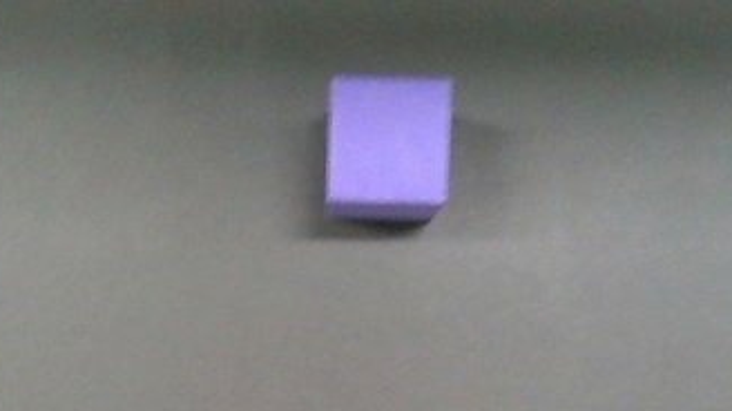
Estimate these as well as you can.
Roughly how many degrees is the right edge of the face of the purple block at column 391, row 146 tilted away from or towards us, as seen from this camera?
away from us by 3 deg

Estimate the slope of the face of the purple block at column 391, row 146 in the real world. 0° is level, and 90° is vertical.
1 deg

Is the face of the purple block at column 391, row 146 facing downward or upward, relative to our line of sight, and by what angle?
upward by 12 deg

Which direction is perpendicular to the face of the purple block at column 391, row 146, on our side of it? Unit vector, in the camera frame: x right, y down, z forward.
x=0.02, y=-0.16, z=-0.99

